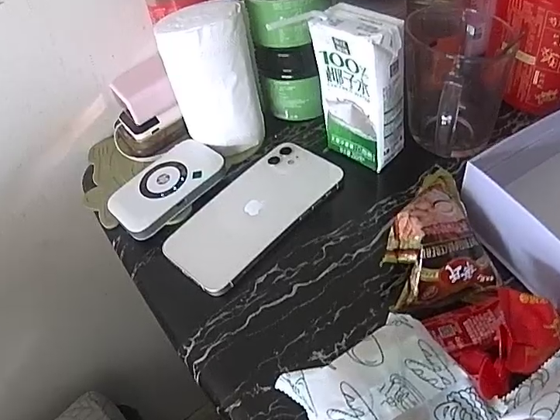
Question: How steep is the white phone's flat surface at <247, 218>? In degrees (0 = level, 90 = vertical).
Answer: 1°

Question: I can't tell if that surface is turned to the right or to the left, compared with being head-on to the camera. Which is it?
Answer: left

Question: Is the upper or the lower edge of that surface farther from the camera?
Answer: upper

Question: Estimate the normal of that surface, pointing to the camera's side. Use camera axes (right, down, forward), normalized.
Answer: [-0.16, -0.65, -0.75]

